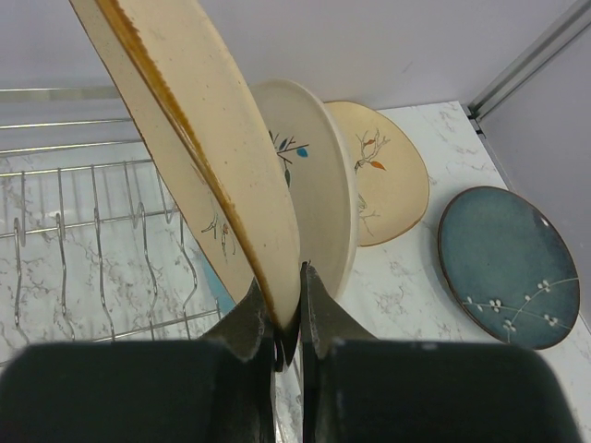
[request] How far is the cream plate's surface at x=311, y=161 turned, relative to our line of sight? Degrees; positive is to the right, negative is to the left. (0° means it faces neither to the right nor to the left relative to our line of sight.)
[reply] -45
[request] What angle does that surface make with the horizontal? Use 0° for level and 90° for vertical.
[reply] 66 deg
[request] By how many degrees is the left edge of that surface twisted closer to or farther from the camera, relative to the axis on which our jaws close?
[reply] 47 deg farther from the camera
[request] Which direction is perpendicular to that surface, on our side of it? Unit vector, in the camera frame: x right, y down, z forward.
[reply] x=-0.73, y=0.00, z=-0.69
